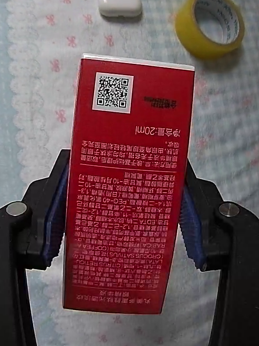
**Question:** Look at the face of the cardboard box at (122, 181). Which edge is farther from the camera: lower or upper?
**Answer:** lower

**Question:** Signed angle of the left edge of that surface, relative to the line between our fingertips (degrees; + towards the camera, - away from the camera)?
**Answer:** 3

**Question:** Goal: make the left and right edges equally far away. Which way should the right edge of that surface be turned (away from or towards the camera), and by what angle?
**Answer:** turn it towards the camera by 4 degrees

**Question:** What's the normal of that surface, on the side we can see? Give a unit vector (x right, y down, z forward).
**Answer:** x=0.09, y=0.25, z=-0.96

